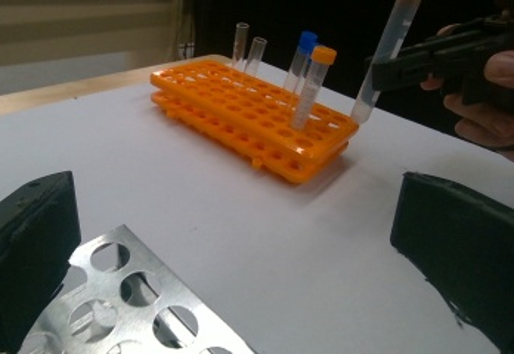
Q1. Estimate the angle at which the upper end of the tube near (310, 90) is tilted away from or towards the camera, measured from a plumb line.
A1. Away from the camera by 2°.

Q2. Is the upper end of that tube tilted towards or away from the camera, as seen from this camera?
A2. Towards the camera.

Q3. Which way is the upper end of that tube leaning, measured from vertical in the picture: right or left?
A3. Right.

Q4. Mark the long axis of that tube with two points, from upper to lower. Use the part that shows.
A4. (326, 47) and (296, 129)

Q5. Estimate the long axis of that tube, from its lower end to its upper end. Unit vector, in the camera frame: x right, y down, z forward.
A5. x=0.24, y=-0.79, z=-0.56

